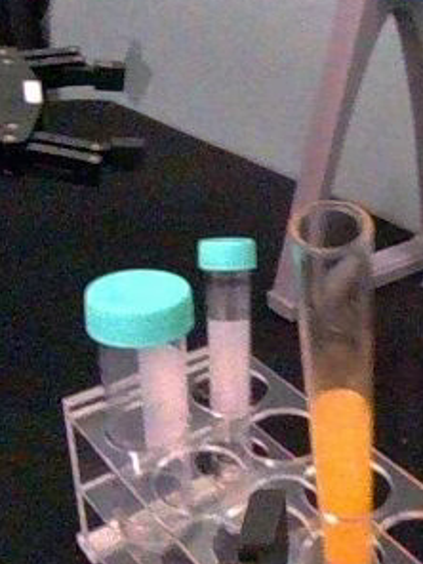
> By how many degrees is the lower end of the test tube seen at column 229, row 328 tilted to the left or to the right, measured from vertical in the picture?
1 degree right
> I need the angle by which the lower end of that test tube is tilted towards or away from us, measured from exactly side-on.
14 degrees away
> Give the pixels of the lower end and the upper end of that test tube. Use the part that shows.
column 231, row 418 and column 228, row 238
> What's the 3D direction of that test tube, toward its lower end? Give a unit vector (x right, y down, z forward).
[0.02, 0.98, 0.18]
